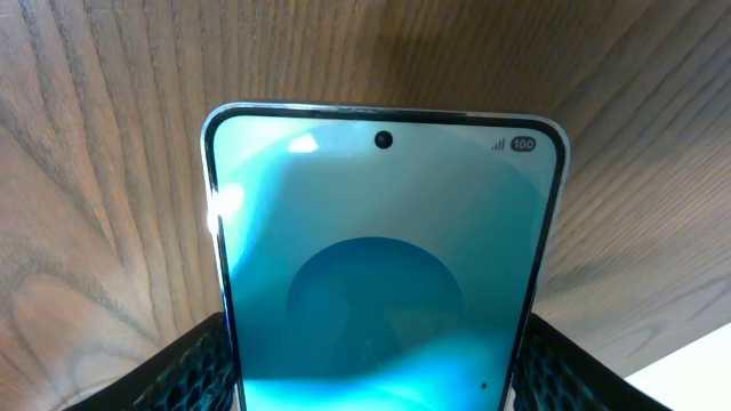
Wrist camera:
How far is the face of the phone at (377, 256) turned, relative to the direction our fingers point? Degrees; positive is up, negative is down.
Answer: 5
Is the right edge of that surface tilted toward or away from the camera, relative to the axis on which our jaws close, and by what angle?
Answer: toward by 3 degrees
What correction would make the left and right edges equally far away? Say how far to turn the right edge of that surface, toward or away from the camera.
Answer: turn it away from the camera by 2 degrees
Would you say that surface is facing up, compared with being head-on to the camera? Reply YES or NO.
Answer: NO
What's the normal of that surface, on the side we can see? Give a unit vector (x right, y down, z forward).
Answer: x=-0.05, y=0.36, z=-0.93
